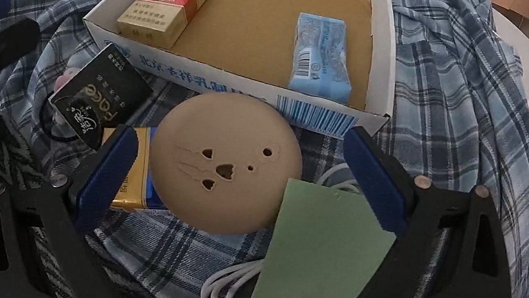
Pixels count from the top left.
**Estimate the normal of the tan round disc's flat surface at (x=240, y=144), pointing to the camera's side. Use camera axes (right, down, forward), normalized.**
[0.19, -0.36, -0.92]

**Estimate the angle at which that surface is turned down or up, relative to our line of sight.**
22 deg up

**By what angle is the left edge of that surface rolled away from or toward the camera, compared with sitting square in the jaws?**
6 deg toward the camera

